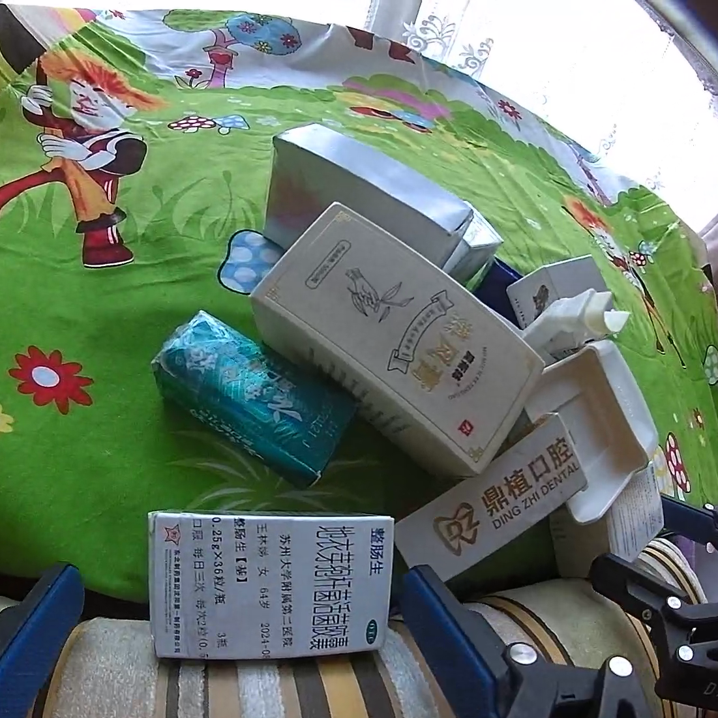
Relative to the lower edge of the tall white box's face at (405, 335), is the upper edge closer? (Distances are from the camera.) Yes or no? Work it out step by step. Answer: Normal (right, down, forward): (0.13, -0.25, -0.96)
Result: no
